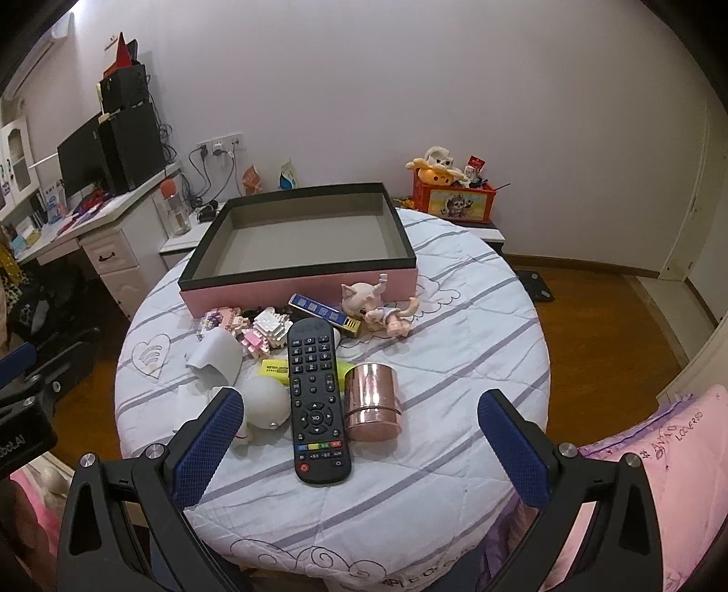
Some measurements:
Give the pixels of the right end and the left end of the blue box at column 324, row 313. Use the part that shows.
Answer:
column 359, row 329 and column 290, row 297
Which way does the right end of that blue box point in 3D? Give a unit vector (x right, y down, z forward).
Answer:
[0.90, 0.40, -0.14]
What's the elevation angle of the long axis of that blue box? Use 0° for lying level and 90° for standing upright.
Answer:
12 degrees.
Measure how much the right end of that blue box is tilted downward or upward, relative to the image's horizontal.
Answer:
25 degrees downward.
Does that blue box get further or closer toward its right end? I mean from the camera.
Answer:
Closer.
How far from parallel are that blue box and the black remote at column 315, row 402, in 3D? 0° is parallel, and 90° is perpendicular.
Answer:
57 degrees.
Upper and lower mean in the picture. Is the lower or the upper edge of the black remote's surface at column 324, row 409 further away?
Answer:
The upper edge.
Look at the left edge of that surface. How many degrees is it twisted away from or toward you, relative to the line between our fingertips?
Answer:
3 degrees away from me.
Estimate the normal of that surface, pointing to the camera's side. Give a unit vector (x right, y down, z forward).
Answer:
[-0.03, -0.60, -0.80]
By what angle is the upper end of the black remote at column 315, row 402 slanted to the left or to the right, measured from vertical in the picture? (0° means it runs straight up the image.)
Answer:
6 degrees to the left.
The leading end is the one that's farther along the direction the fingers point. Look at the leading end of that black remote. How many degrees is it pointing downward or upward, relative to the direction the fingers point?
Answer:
42 degrees upward.
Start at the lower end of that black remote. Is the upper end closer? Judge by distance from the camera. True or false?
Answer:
False.
